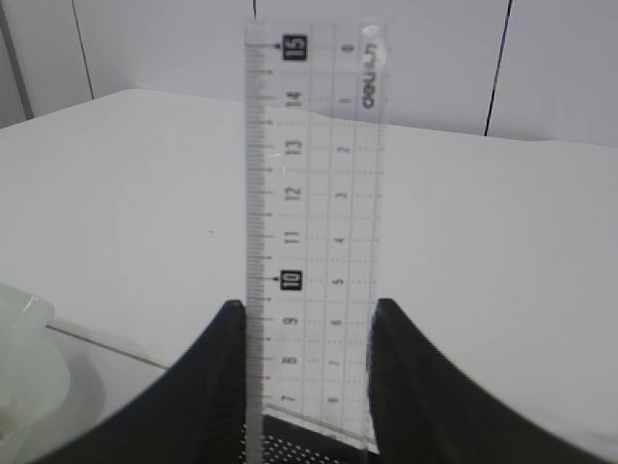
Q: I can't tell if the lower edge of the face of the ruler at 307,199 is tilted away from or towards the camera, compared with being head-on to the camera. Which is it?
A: Away
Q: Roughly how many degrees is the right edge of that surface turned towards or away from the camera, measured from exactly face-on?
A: 0 degrees
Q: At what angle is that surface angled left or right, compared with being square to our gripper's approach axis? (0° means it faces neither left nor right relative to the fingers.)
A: Left by 1 degree
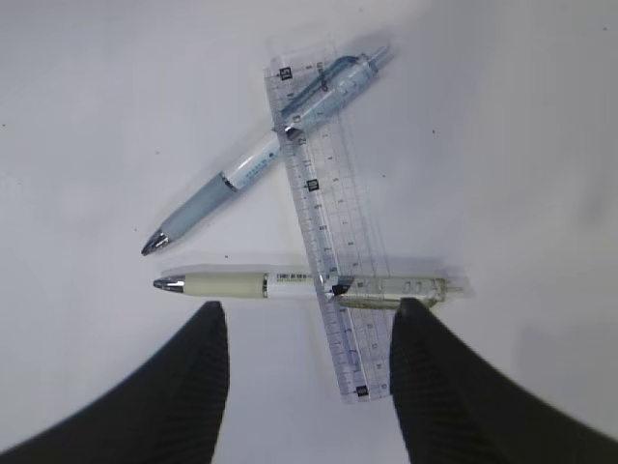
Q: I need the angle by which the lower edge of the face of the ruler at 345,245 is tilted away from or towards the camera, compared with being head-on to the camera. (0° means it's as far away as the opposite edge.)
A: Away by 12 degrees
